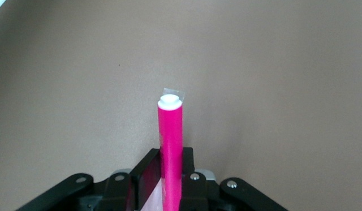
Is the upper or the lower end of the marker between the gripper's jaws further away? Lower.
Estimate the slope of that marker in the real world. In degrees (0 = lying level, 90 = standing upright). 36 degrees.
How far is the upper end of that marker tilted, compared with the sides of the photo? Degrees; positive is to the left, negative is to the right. 1
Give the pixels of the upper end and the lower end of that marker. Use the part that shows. (170, 88) and (172, 210)
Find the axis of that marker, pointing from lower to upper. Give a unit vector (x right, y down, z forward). [0.00, -0.91, -0.41]
